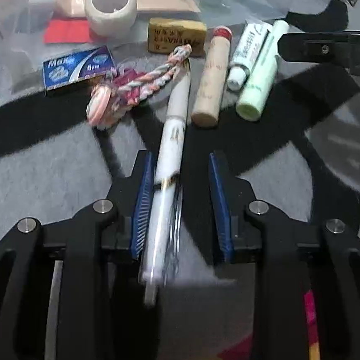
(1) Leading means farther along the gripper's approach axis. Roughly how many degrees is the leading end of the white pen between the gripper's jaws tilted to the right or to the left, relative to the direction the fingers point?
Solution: right by 7°
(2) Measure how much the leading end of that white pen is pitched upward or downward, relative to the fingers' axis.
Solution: up by 31°
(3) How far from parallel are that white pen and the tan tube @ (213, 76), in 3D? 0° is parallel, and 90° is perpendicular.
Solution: 7°
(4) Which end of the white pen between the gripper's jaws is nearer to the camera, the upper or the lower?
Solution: lower
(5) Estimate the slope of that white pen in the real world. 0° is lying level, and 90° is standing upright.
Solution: 4°
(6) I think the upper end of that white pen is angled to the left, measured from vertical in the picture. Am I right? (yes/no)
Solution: no
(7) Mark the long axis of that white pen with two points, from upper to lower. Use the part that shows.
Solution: (185, 61) and (148, 306)
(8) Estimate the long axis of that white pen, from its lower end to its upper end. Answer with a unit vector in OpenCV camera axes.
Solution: [0.11, -0.91, 0.41]
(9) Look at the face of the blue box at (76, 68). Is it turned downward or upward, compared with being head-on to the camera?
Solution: up
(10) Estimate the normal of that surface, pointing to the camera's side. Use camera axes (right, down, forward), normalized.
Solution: [0.11, -0.34, -0.94]
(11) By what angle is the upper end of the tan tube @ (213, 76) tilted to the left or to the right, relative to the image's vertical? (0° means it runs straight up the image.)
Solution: right by 11°
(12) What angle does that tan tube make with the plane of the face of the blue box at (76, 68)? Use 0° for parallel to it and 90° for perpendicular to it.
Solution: 0°
